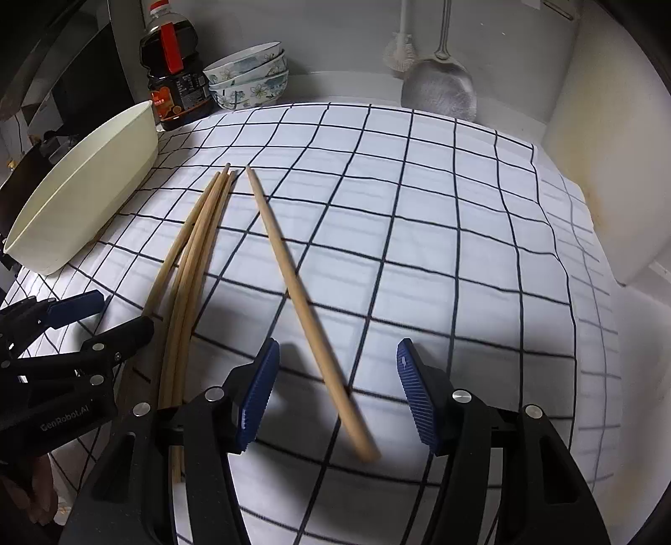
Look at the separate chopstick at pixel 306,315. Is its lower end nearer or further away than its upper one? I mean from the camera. Nearer
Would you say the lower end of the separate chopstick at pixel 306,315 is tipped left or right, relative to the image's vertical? Right
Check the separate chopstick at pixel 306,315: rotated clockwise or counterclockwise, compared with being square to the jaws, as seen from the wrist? Counterclockwise
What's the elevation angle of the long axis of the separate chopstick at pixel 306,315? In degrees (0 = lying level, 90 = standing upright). 0 deg
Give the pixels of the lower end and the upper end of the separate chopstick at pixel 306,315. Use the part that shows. 373,461 and 249,164
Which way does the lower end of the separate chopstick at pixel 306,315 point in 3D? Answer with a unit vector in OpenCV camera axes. x=0.40, y=0.76, z=-0.51
